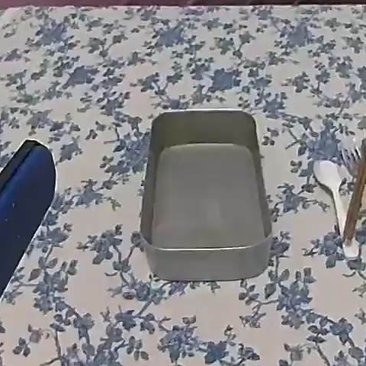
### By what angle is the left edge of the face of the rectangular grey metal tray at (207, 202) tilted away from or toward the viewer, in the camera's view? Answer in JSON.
{"direction": "away", "degrees": 2}

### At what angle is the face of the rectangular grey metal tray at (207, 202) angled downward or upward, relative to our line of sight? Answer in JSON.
{"direction": "up", "degrees": 42}

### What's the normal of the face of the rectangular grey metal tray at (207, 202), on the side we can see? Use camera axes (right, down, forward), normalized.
[-0.06, -0.69, -0.72]

